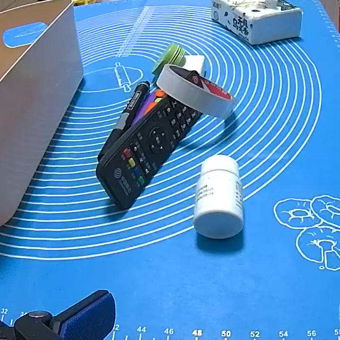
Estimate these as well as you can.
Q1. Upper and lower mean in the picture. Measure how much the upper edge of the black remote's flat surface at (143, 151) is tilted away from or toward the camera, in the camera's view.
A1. toward the camera by 3°

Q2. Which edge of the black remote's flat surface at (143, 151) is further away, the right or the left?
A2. the right edge

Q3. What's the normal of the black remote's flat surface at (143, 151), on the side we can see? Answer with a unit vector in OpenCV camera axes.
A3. (0.79, 0.07, -0.61)

